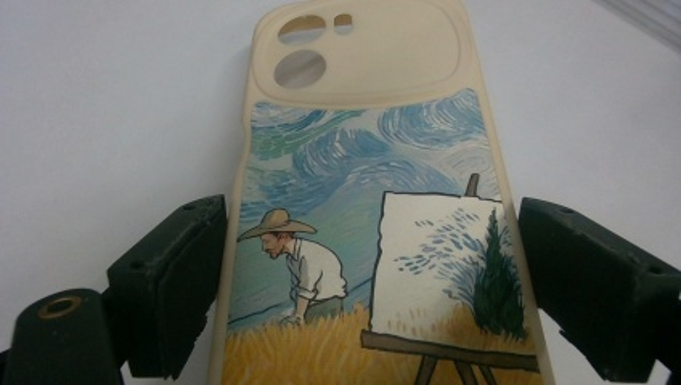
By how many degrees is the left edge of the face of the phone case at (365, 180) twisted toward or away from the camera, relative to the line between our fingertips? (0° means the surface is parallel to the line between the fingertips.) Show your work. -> Normal (right, down, forward): [-0.06, -0.43, -0.90]
Line between the fingertips: [1.00, 0.00, 0.00]
Result: 3° away
